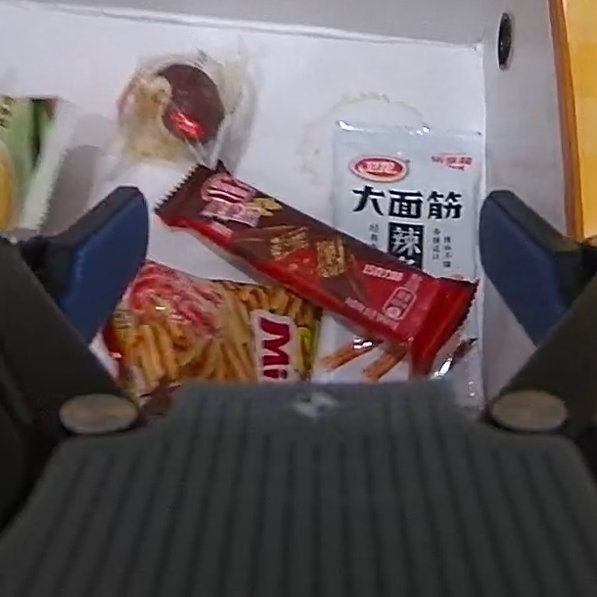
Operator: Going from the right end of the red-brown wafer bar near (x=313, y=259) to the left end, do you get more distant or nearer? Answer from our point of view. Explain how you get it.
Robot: Ends: left (x=174, y=177); right (x=455, y=335)
Axis, right to left (right, down, forward): x=-0.77, y=-0.47, z=0.43
Result: more distant
